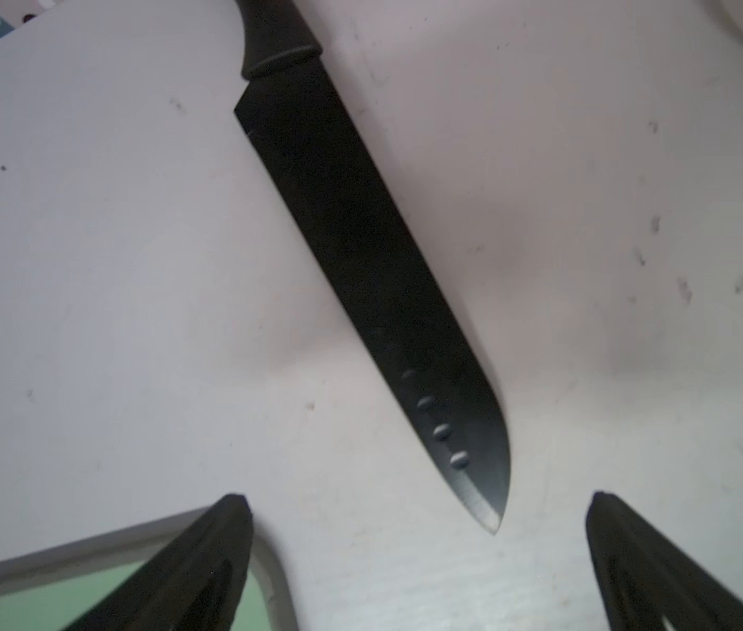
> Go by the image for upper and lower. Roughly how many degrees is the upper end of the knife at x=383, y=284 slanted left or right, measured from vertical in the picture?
28° left
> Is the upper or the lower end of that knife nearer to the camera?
Lower
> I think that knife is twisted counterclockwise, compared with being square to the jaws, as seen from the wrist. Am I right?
Yes
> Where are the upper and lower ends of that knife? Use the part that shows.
x=231, y=2 and x=511, y=522
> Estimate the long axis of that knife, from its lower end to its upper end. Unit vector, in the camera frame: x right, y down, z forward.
(-0.49, -0.86, 0.12)
